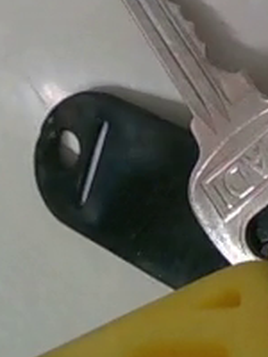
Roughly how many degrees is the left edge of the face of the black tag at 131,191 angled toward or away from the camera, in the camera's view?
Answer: away by 28 degrees
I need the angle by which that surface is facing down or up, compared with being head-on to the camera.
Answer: down by 13 degrees
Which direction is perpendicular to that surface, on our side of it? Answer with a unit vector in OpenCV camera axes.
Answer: (-0.46, 0.18, -0.87)
